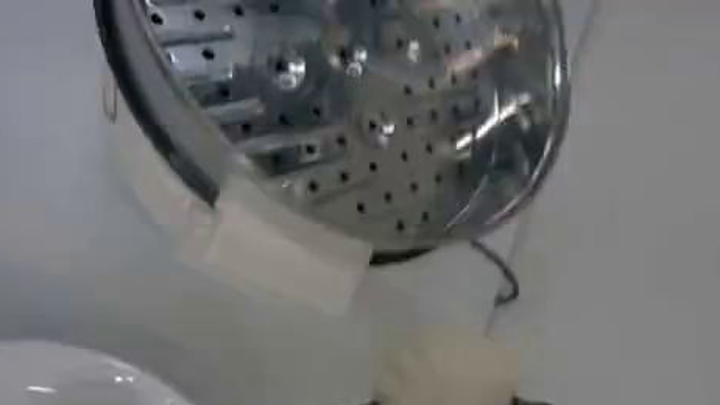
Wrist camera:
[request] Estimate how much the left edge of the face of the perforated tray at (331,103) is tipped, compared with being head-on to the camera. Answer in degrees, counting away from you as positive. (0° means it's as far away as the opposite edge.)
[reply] -26
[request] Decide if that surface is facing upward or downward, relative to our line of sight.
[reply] upward
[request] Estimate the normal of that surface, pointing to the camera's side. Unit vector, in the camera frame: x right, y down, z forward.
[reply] [0.44, -0.23, -0.87]
